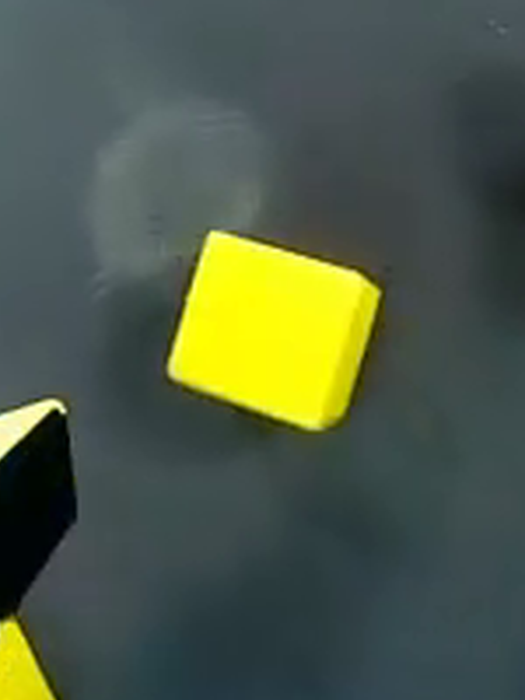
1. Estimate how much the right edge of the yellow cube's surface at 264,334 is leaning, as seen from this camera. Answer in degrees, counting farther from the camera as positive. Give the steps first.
Normal (right, down, forward): (-0.23, -0.03, -0.97)
Result: -13
